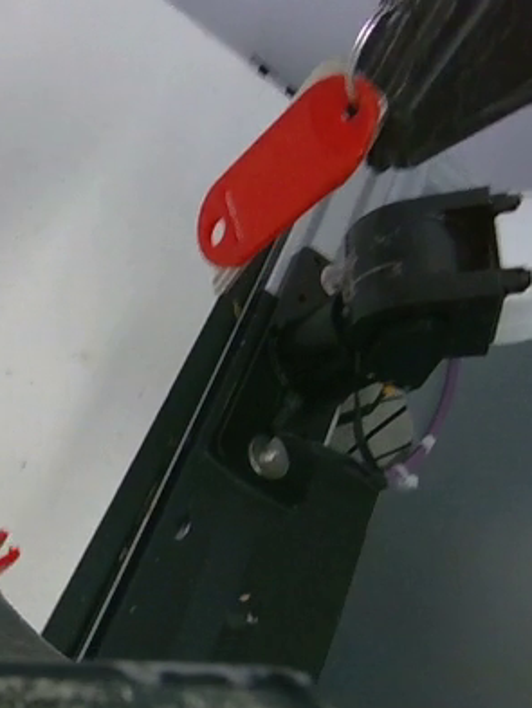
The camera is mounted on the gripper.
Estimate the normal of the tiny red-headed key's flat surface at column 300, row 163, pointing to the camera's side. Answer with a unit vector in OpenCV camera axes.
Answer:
[-0.61, 0.04, -0.79]
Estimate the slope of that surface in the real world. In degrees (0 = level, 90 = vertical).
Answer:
81 degrees.
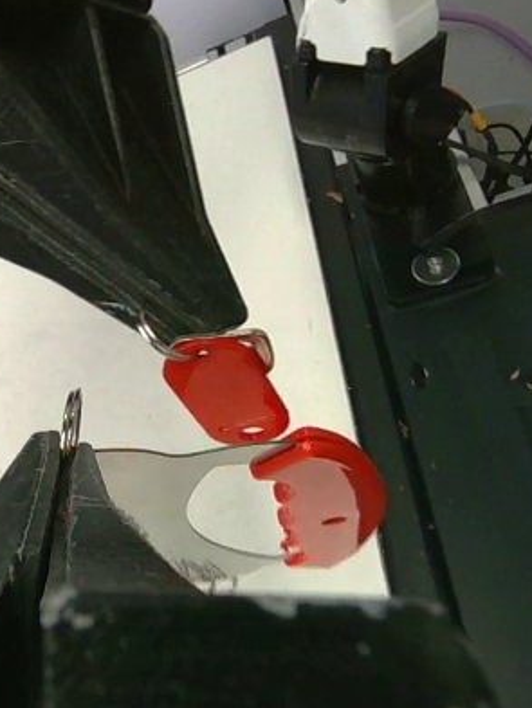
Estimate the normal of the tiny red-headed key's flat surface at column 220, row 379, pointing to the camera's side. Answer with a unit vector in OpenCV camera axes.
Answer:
[-0.02, 0.56, -0.83]
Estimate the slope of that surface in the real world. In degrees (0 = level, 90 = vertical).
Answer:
63 degrees.
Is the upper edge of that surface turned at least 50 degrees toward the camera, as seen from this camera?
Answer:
No.
